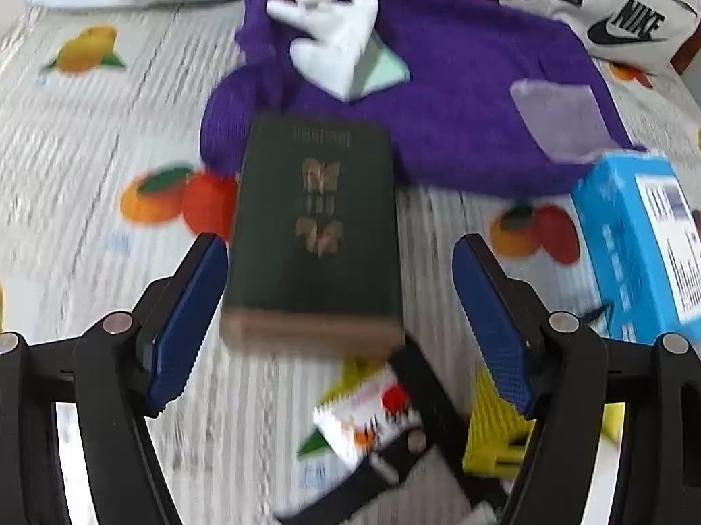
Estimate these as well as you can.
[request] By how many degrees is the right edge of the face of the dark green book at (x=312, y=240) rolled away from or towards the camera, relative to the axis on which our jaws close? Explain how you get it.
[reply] Normal (right, down, forward): x=0.18, y=-0.35, z=-0.92
Line between the fingertips: x=1.00, y=0.00, z=0.04
Result: Away from the camera by 8 degrees.
